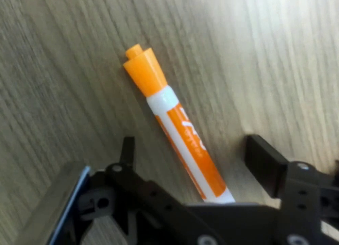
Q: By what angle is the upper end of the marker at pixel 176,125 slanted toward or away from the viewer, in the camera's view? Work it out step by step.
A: Ends: upper 132,46; lower 223,207
Axis, lower to upper (right, down, forward): (-0.48, -0.84, -0.25)
Result: Toward by 18 degrees.
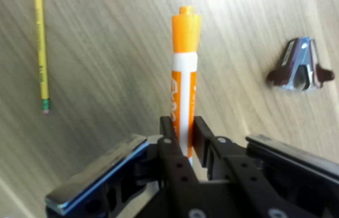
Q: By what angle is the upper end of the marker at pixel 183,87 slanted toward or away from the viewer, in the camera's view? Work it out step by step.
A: Ends: upper 184,6; lower 183,163
Axis, lower to upper (right, down, forward): (-0.02, -0.96, -0.29)
Result: Toward by 13 degrees.
